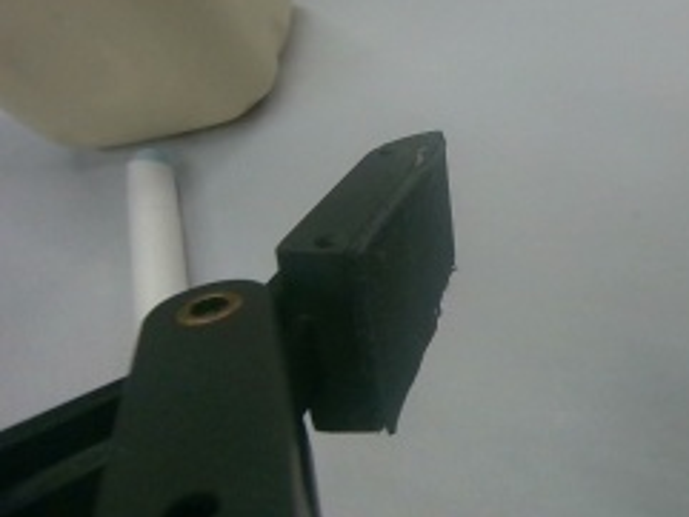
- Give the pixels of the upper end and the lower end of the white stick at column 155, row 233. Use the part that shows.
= column 149, row 149 and column 161, row 317
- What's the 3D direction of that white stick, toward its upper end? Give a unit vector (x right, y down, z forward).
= [-0.23, -0.77, 0.60]
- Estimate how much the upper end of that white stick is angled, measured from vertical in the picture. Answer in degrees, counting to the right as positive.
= -4
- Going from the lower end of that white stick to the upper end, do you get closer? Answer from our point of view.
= no
